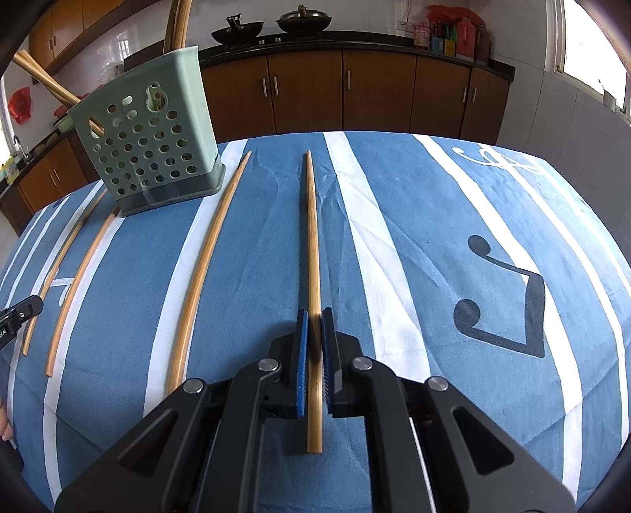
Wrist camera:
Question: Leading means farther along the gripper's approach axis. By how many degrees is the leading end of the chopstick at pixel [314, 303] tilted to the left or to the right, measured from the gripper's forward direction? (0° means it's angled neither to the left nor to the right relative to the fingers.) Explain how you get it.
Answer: Ends: upper [311, 150]; lower [317, 453]
Axis, lower to upper (right, down, forward): x=-0.02, y=-0.77, z=0.64
Fingers: x=0.00, y=-0.26, z=0.97
Result: 2° left

